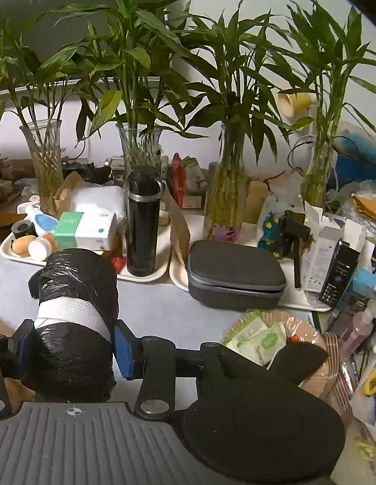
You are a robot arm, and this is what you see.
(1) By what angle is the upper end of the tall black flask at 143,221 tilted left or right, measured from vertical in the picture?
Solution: 3° right.
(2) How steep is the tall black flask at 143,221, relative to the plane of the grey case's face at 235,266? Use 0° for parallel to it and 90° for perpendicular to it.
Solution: 82°.
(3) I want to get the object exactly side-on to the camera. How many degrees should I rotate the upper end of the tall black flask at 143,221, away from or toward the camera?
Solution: Turn it 34° away from the camera.
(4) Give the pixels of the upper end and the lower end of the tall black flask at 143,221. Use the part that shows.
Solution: 146,166 and 139,276
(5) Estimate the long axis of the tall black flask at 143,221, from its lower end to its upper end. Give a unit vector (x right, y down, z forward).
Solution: (0.16, -0.79, -0.59)
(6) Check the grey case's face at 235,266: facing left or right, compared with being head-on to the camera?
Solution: Right.
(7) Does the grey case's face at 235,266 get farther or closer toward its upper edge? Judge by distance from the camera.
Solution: Farther.
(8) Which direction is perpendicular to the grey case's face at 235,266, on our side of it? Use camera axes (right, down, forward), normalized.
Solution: (0.07, -0.86, -0.51)
